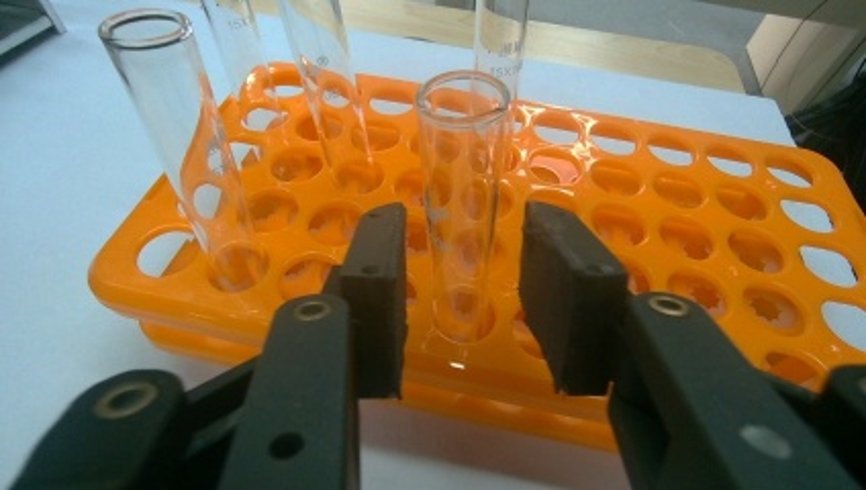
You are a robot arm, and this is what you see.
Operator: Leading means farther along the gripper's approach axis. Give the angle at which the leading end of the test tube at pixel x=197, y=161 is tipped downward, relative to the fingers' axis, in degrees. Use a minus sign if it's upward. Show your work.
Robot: Ends: lower x=245, y=288; upper x=141, y=9
Axis, upper to lower (right, down, forward): (-0.08, 0.68, 0.73)
Fingers: (-0.01, -0.31, 0.95)
Result: 61
